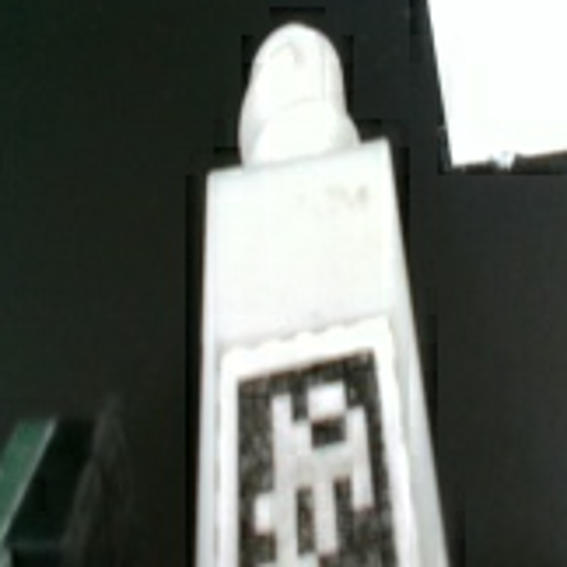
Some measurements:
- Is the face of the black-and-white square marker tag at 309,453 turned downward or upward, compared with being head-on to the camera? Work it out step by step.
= Normal (right, down, forward): (-0.12, -0.58, -0.81)
Result: up
